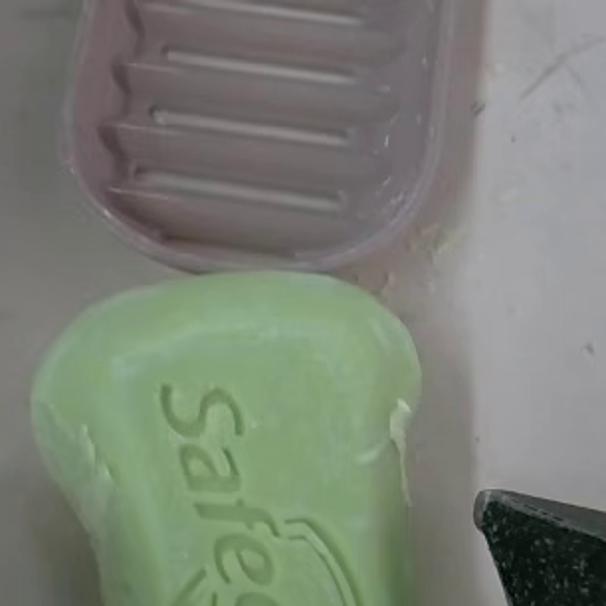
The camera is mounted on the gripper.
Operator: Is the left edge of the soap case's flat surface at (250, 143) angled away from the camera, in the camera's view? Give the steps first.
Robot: Normal (right, down, forward): (0.20, -0.43, -0.88)
Result: no
